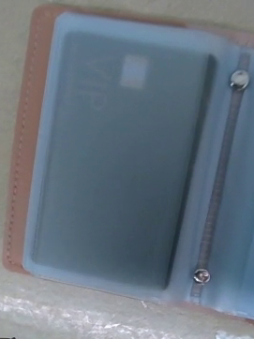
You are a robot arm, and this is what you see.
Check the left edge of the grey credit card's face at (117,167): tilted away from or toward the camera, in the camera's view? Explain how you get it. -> Normal (right, down, forward): (-0.16, 0.00, -0.99)
Result: Away
